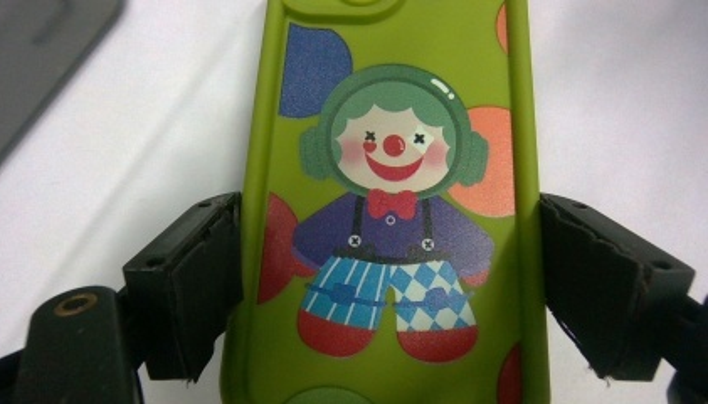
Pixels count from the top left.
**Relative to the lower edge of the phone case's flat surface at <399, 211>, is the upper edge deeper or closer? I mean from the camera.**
Deeper

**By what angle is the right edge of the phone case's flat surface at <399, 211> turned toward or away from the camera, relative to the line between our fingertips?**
2 degrees toward

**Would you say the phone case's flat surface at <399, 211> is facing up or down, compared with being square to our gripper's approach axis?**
Up

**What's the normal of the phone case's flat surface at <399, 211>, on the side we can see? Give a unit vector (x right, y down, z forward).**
[-0.02, -0.21, -0.98]

